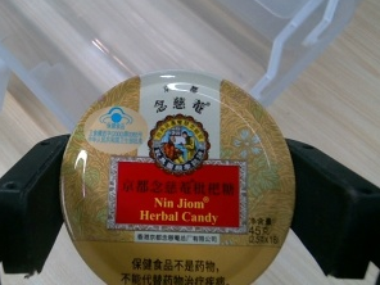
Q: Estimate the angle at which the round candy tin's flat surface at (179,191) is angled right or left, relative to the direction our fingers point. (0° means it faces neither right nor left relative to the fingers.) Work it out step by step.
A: Normal (right, down, forward): [0.16, -0.10, -0.98]
Fingers: [-0.16, -0.33, 0.93]
Result: Left by 1°
